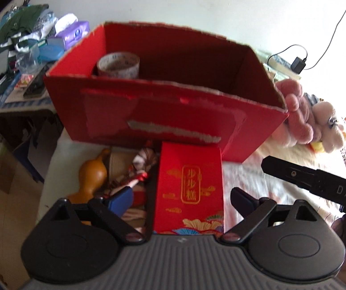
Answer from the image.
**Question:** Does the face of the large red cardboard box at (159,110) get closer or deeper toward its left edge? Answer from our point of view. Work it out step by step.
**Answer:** Normal (right, down, forward): [-0.07, 0.84, -0.54]
Result: Deeper.

